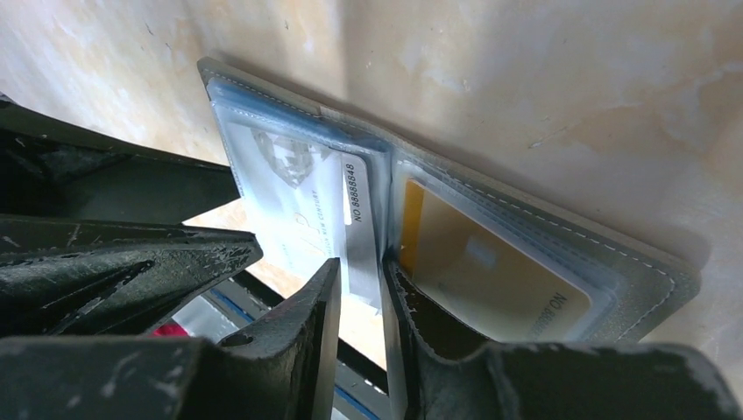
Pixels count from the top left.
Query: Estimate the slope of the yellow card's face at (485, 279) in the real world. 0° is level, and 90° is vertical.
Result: 4 deg
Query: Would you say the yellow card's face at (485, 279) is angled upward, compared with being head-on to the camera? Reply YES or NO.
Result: NO
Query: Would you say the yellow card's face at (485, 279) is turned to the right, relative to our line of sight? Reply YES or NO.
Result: NO
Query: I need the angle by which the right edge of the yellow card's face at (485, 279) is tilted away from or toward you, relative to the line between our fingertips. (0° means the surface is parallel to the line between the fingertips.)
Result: toward by 34 deg
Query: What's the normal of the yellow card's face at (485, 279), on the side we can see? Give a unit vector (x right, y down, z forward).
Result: [-0.55, 0.55, -0.62]
